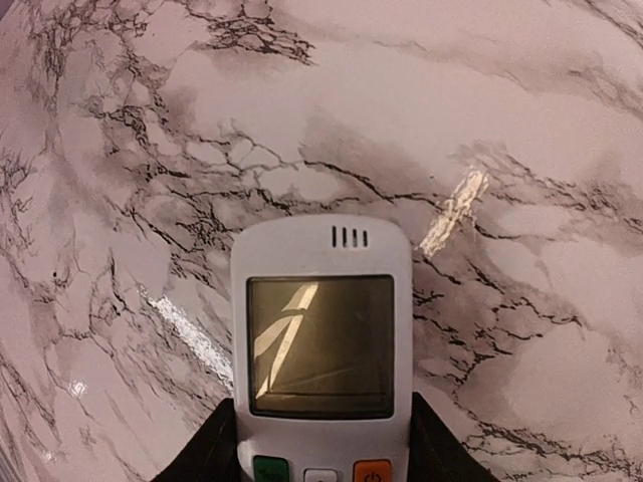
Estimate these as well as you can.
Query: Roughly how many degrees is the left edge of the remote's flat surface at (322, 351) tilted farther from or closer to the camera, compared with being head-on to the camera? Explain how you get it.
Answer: Normal (right, down, forward): x=-0.10, y=-0.13, z=-0.99
Result: farther from the camera by 6 deg
